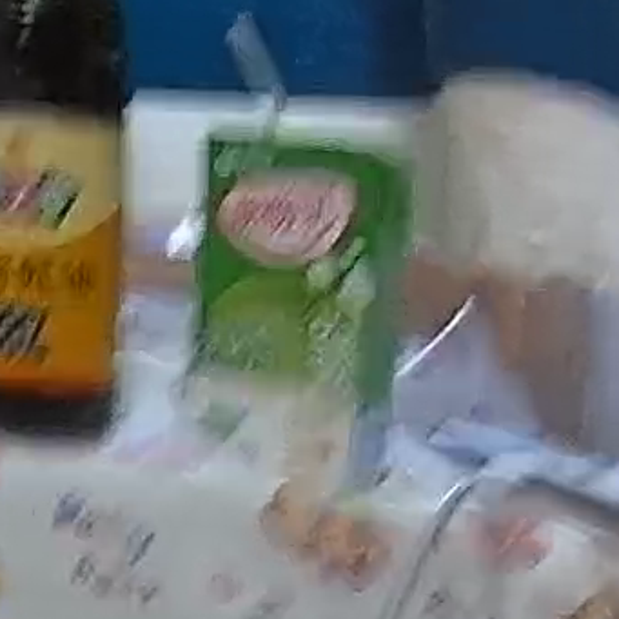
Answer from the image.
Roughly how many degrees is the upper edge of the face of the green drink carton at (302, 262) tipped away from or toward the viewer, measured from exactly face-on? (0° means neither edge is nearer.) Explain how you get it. Normal (right, down, forward): (-0.35, -0.05, -0.94)
Result: 5° away
